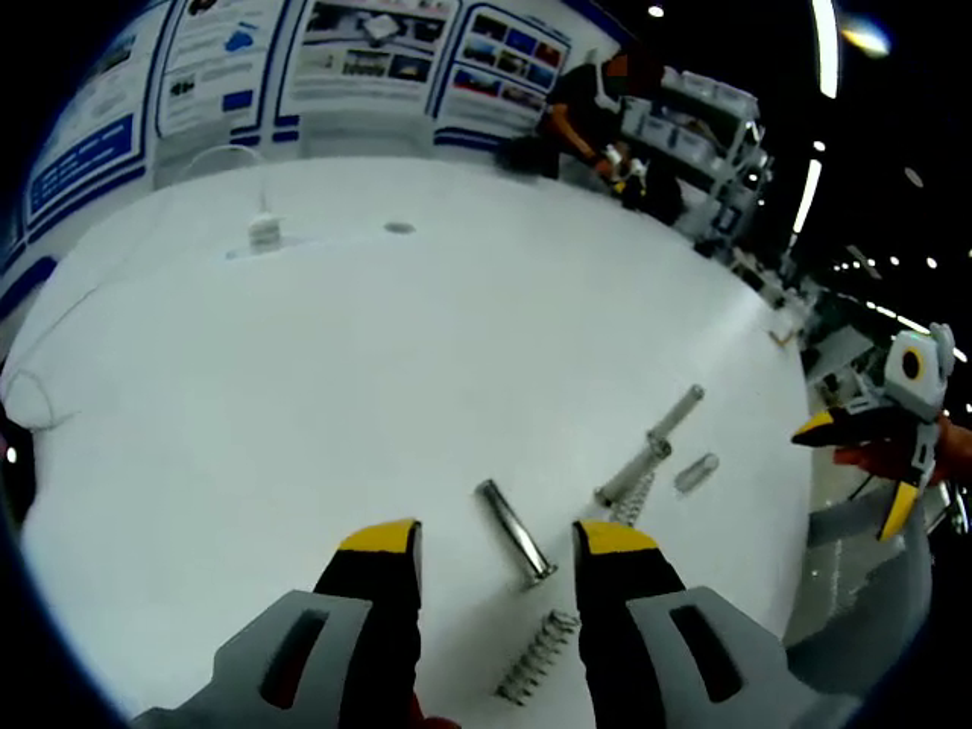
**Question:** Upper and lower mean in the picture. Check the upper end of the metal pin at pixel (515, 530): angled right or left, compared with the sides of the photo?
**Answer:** Left.

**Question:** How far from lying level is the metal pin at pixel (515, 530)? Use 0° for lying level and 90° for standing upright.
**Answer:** 2 degrees.

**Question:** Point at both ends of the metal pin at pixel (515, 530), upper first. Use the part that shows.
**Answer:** (484, 481) and (546, 578)

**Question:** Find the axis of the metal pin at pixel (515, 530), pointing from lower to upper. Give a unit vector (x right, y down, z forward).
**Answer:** [-0.49, -0.71, 0.51]

